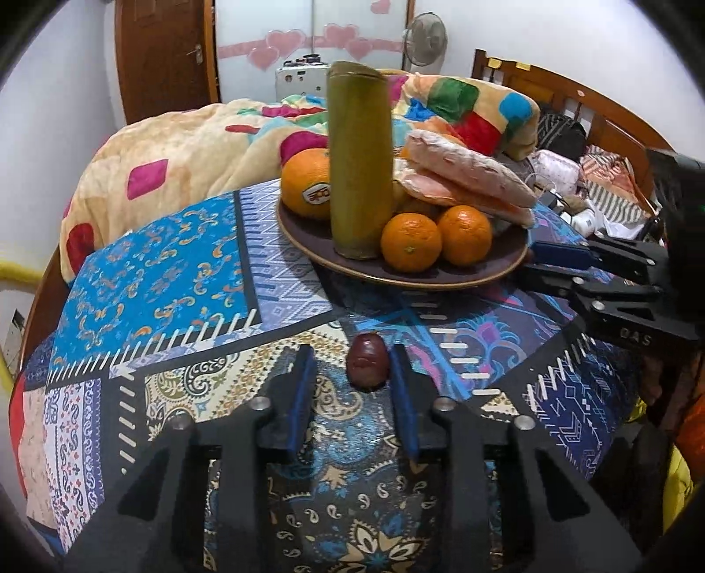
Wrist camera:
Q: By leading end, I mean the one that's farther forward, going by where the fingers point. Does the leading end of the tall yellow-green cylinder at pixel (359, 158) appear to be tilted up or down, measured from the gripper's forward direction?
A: Down
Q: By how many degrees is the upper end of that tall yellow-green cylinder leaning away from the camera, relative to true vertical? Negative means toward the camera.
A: 13
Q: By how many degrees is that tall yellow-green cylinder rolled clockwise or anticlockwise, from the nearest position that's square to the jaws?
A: 3 degrees anticlockwise
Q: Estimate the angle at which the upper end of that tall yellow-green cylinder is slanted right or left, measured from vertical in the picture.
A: 2 degrees left
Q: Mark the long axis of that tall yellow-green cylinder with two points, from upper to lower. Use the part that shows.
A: (355, 60) and (362, 259)
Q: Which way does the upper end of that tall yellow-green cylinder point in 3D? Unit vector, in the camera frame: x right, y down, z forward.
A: (-0.04, -0.83, -0.56)
